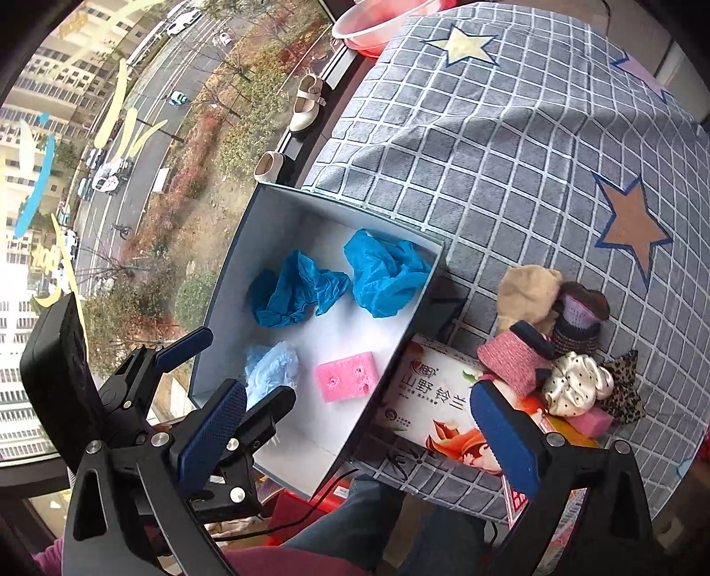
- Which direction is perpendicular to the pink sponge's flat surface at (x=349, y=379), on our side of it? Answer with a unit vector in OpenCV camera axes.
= (-0.35, -0.02, -0.94)
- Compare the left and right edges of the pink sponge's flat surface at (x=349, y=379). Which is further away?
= left
